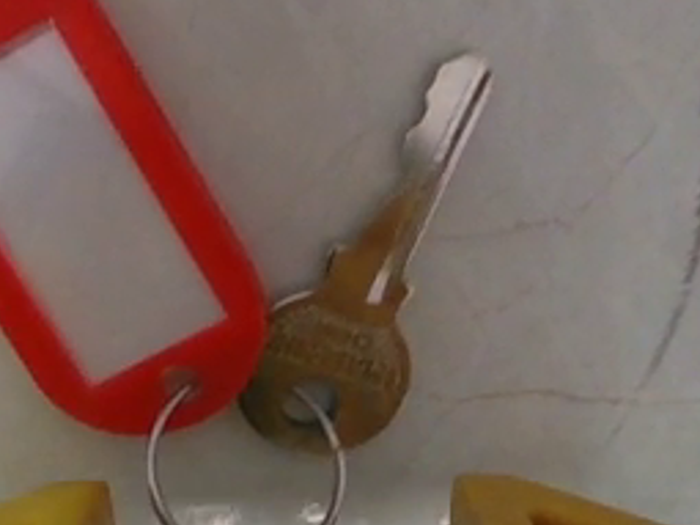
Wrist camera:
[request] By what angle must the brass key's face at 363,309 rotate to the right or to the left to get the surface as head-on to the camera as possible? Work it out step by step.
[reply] Normal (right, down, forward): x=0.12, y=0.27, z=-0.96
Result: turn it 8 degrees left
